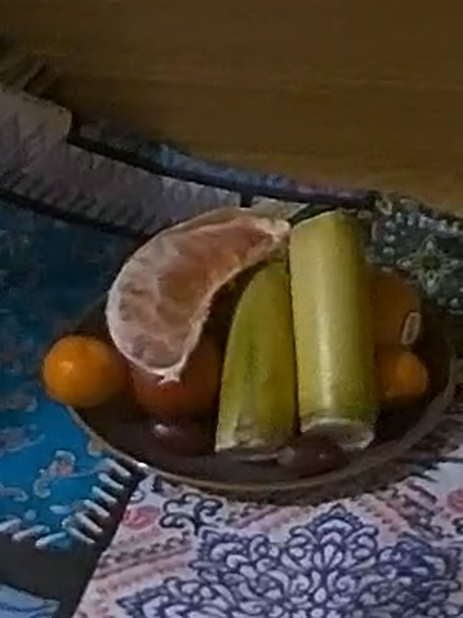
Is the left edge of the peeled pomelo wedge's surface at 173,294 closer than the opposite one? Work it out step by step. Normal (right, down, forward): (0.29, -0.43, -0.85)
Result: yes
